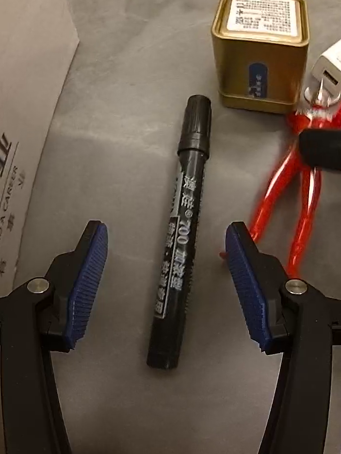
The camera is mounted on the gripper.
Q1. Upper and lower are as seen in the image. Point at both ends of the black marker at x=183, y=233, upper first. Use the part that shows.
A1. x=200, y=95 and x=161, y=368

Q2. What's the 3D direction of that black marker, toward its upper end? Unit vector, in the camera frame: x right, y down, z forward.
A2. (0.15, -0.97, 0.20)

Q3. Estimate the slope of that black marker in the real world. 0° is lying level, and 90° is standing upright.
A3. 1°

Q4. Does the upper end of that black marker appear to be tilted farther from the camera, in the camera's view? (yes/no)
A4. yes

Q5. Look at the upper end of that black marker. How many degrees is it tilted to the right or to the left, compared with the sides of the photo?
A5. right by 8°

